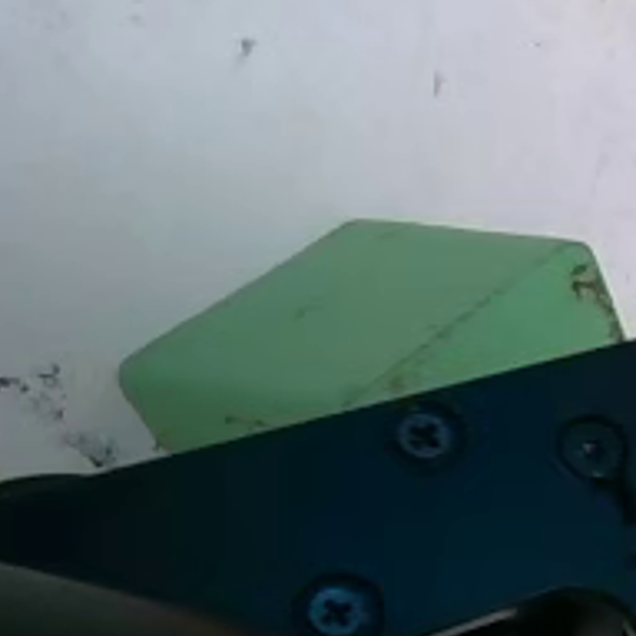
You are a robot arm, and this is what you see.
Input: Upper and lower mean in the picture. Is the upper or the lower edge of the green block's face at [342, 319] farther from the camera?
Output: the upper edge
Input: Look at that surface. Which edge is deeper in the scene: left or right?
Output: the left edge
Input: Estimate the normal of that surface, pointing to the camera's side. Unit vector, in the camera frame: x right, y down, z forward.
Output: x=-0.42, y=-0.83, z=-0.36
